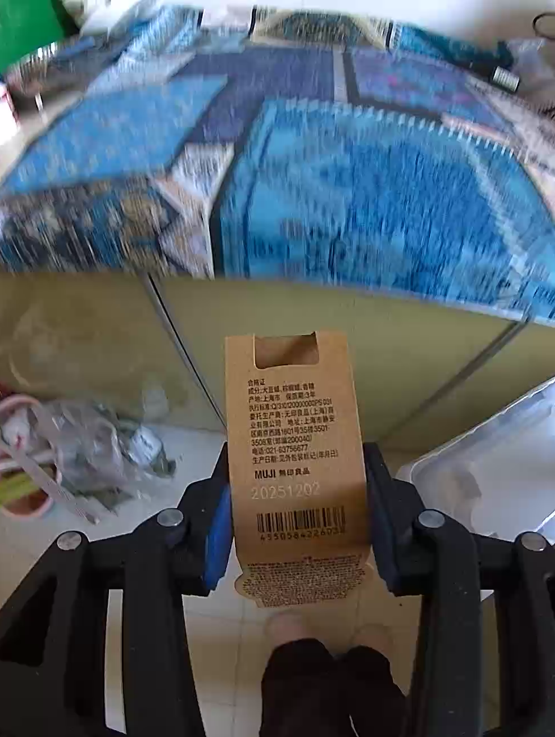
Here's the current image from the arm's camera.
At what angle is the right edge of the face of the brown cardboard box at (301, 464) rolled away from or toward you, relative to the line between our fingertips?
Away from me by 2°
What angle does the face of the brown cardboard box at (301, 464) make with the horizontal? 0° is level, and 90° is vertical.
11°
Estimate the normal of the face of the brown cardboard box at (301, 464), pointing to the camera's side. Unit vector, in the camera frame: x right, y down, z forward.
x=-0.03, y=-0.22, z=-0.97
